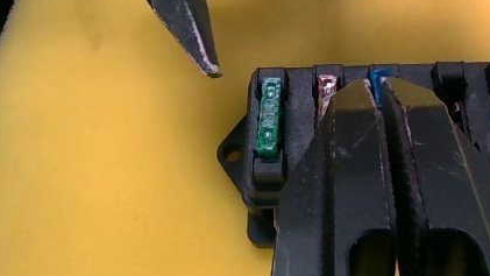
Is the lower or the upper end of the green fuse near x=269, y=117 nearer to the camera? The lower end
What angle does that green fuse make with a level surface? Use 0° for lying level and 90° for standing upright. 9 degrees
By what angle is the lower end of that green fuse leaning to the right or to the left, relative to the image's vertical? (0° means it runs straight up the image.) To the left by 6 degrees
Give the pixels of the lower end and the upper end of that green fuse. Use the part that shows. x=265, y=157 and x=273, y=78
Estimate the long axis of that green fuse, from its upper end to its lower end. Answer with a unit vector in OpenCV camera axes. x=-0.10, y=0.87, z=-0.48
